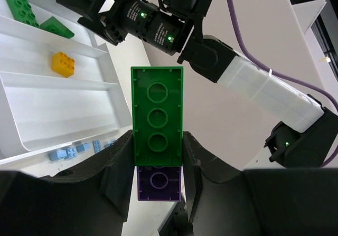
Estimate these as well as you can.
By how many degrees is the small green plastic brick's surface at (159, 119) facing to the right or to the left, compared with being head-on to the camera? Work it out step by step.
Normal (right, down, forward): (-0.04, 0.11, -0.99)
Result: left by 5°
